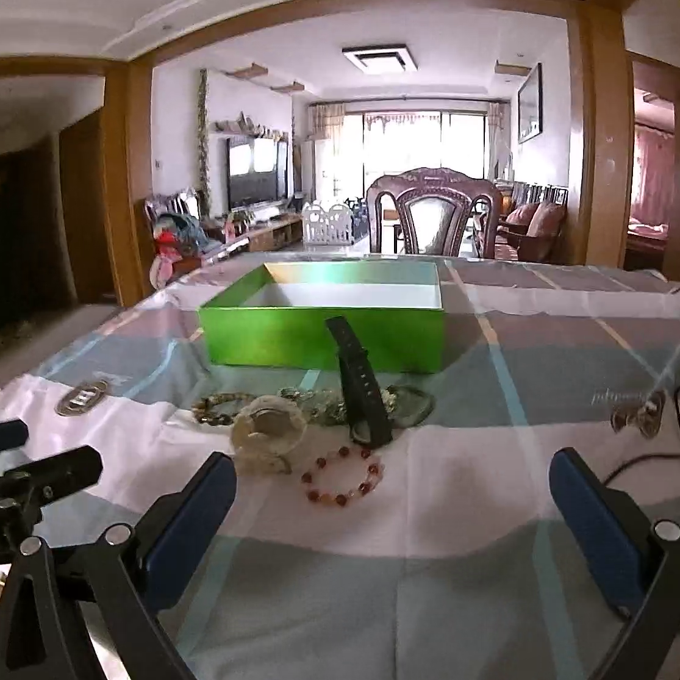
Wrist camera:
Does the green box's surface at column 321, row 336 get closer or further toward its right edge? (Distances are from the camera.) Closer
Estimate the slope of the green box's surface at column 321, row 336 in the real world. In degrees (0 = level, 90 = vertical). 89 degrees
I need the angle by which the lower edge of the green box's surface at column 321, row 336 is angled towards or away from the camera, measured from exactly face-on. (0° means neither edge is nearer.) Away by 26 degrees
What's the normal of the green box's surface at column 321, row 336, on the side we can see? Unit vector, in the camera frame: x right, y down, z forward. [-0.19, 0.44, -0.88]
